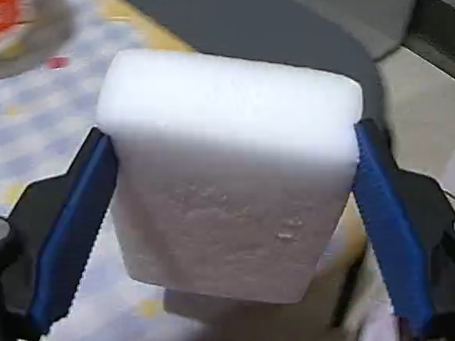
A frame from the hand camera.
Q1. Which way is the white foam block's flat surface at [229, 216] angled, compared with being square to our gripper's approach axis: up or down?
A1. down

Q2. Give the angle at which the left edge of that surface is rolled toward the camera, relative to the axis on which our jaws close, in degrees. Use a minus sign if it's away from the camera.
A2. -7

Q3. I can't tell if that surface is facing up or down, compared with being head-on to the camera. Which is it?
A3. down

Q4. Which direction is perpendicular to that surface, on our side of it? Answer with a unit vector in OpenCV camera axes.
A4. (-0.11, 0.80, -0.59)

